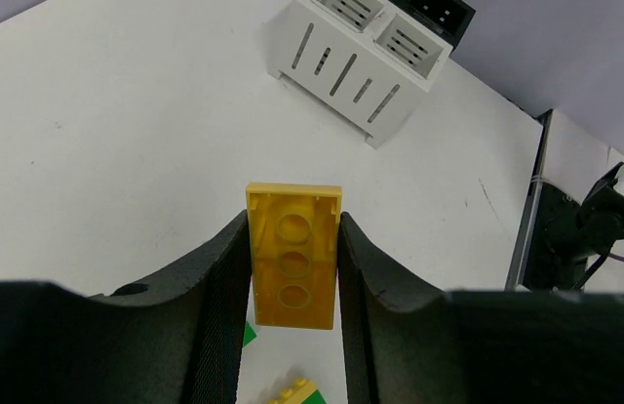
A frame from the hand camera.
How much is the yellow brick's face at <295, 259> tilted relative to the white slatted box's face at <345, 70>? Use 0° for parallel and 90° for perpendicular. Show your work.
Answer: Normal (right, down, forward): [-0.03, 0.41, -0.91]
Other normal: [-0.47, 0.72, -0.51]
Result: 39°
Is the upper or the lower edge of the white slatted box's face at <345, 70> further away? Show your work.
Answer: Normal (right, down, forward): [-0.47, 0.72, -0.51]
Result: the lower edge
